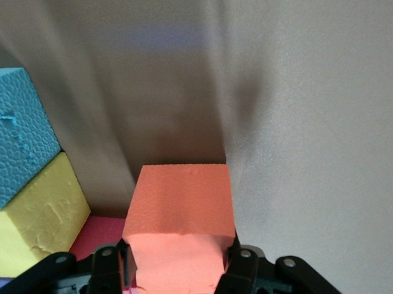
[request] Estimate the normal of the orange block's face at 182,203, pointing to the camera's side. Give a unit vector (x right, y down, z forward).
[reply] x=-0.02, y=-0.82, z=-0.57
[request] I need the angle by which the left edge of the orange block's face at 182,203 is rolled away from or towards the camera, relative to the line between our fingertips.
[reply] 0°
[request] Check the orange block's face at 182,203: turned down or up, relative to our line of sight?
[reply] up
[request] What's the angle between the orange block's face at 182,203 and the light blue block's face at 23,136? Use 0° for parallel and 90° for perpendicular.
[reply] 86°
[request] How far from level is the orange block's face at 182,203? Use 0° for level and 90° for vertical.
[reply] 88°
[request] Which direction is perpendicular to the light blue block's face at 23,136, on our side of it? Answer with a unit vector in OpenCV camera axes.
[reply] x=0.99, y=-0.02, z=-0.13
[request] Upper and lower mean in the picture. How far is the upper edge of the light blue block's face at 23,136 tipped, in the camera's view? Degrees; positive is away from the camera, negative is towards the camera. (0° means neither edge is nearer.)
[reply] 3
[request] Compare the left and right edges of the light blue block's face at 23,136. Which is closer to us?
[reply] left
